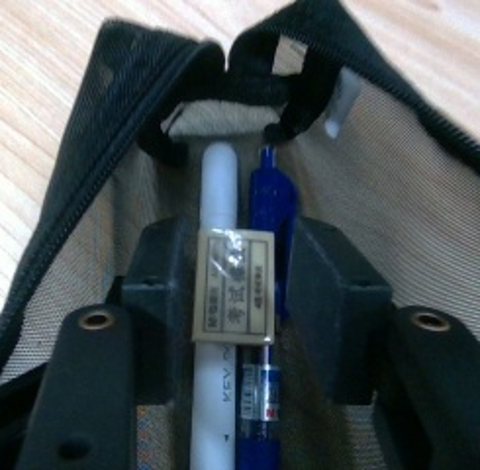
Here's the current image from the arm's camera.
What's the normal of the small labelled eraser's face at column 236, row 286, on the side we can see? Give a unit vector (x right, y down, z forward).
[0.15, -0.27, -0.95]
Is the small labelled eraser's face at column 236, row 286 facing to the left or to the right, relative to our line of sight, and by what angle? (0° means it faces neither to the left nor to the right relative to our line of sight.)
8 deg right
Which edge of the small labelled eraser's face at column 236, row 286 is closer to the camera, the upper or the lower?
lower
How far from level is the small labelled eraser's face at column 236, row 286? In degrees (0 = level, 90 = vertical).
5 deg
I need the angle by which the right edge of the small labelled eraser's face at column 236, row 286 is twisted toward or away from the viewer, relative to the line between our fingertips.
2 deg away
